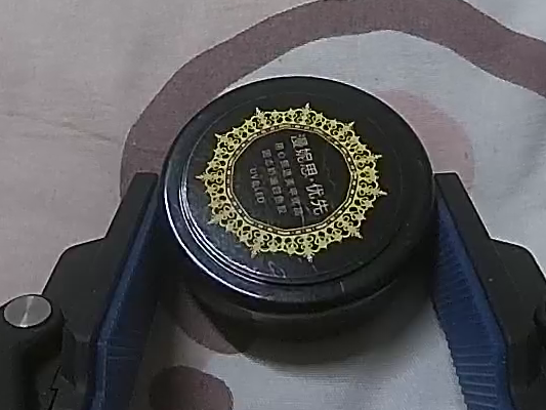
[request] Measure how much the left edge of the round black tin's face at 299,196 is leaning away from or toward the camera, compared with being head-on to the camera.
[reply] 2° away
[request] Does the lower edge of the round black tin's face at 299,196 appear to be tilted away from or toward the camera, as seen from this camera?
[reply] toward
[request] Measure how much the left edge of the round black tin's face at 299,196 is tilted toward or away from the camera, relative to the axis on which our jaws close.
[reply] 2° away
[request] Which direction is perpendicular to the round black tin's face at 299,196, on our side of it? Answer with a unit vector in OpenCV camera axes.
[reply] x=-0.07, y=-0.47, z=-0.88
